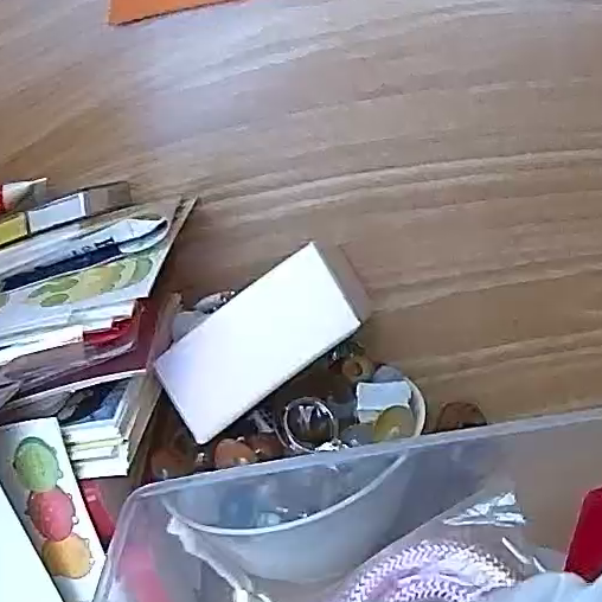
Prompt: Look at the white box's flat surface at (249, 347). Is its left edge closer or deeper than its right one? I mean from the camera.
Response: deeper

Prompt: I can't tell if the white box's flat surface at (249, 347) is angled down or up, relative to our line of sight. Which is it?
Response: down

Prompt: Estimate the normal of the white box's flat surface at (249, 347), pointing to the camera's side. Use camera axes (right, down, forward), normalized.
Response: x=-0.13, y=0.09, z=-0.99

